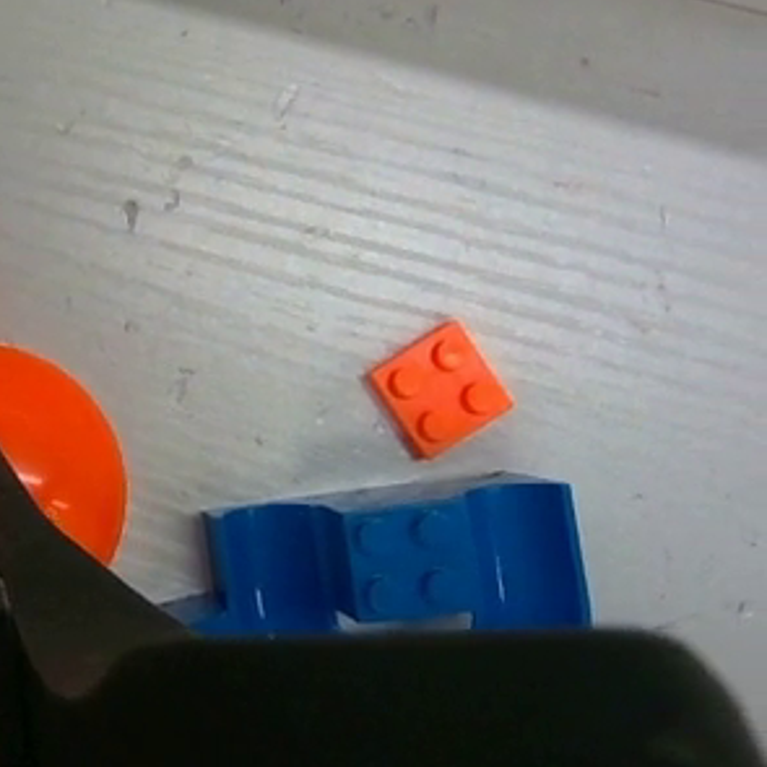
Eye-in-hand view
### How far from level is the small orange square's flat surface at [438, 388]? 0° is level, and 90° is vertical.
2 degrees

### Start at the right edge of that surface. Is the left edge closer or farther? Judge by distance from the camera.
Closer

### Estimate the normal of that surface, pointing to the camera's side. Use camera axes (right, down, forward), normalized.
x=0.31, y=-0.03, z=-0.95

